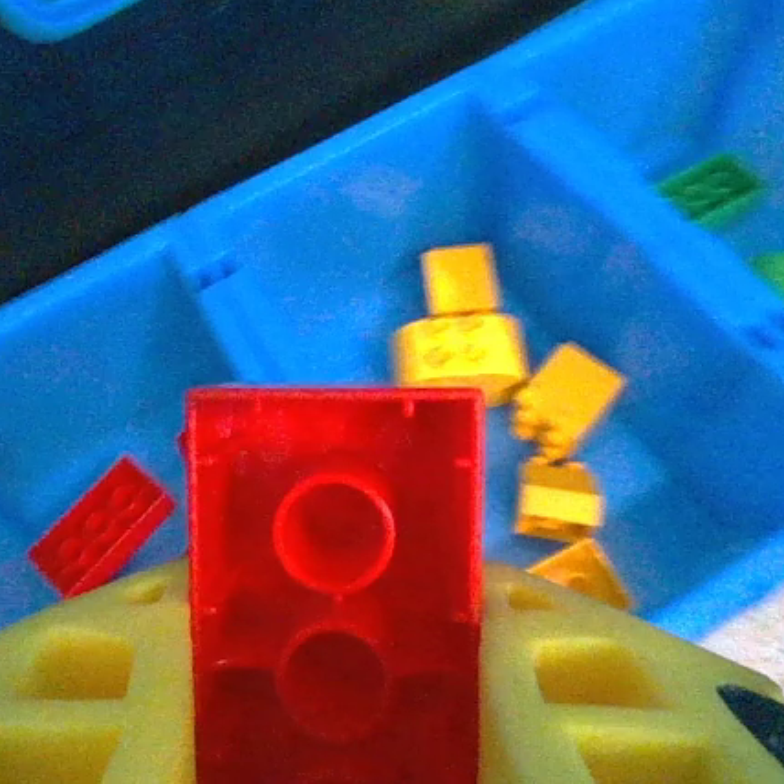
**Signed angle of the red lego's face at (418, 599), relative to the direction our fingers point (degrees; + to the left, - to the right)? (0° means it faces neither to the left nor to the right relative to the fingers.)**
4

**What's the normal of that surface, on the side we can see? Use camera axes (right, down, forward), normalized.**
[0.02, -0.08, -1.00]

